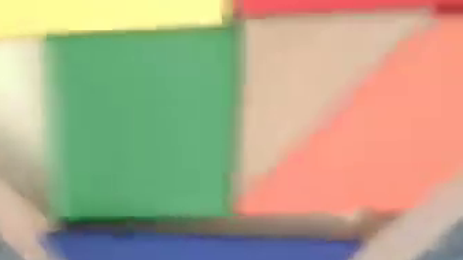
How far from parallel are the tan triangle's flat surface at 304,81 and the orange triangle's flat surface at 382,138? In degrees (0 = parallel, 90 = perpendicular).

1 degree

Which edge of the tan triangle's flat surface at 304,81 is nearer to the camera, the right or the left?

the left edge

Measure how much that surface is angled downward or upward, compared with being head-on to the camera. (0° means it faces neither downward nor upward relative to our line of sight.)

downward by 6 degrees

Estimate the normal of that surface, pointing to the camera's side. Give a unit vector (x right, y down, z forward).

(0.26, 0.16, -0.95)

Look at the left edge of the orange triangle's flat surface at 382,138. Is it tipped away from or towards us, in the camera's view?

towards us

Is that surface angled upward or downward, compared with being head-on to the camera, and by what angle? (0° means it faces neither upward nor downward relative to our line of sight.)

downward by 11 degrees

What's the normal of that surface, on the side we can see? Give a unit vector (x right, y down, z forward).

(0.25, 0.14, -0.96)

